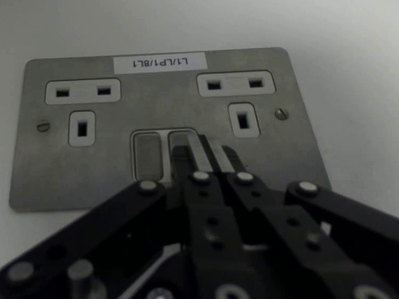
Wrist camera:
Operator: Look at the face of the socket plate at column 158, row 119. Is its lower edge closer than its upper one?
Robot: Yes
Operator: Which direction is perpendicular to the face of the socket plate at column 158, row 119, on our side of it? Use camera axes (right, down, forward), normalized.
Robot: [0.14, -0.41, -0.90]
